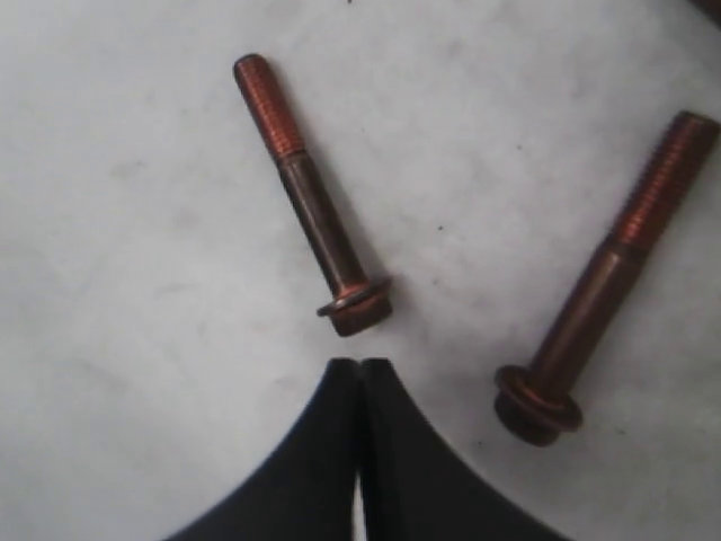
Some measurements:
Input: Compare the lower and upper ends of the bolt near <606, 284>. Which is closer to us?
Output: the upper end
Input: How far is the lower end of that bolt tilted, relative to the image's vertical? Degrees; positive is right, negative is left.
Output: -30
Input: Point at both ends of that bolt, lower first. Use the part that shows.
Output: <519, 436> and <703, 116>
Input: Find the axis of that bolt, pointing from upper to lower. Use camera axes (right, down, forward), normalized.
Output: x=-0.35, y=0.87, z=0.36
